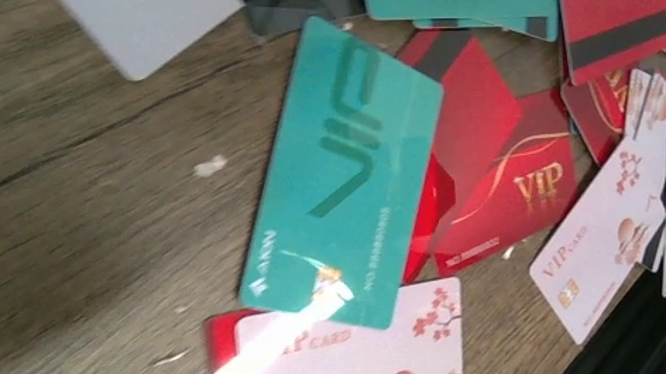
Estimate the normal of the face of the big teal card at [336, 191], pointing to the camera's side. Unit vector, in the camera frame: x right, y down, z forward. (0.51, -0.02, -0.86)
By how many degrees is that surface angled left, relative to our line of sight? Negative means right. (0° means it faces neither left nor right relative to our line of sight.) -31
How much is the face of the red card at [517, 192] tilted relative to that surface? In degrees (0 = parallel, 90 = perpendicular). 0 degrees.
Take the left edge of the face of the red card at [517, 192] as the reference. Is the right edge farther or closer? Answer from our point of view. Farther.
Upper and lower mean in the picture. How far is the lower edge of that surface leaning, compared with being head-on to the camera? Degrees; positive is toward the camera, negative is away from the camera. 0
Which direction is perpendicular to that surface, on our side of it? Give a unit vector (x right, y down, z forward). (0.51, -0.02, -0.86)
